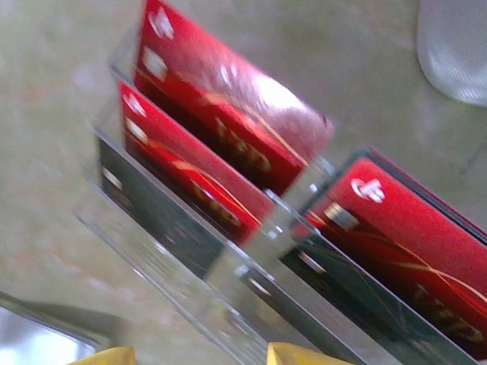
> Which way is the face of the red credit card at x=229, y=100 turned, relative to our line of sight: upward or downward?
Down
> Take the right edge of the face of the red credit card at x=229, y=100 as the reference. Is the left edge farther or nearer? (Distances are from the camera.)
Farther
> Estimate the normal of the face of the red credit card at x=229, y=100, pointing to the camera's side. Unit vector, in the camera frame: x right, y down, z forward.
[-0.50, 0.48, -0.72]
